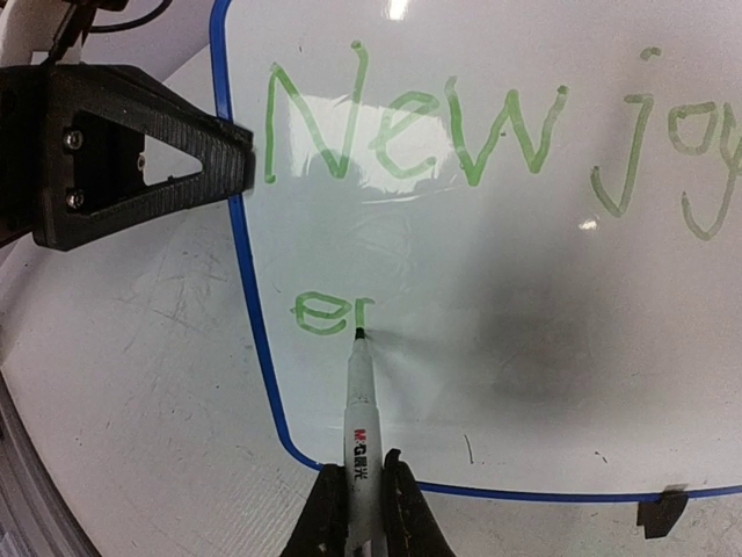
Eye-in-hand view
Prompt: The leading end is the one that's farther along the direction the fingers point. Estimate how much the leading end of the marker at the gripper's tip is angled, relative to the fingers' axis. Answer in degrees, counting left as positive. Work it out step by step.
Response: Ends: upper (359,328); lower (366,556)
Axis, lower to upper (right, down, forward): x=-0.04, y=-0.45, z=0.89
Fingers: x=-0.02, y=-0.44, z=0.90
Result: 1

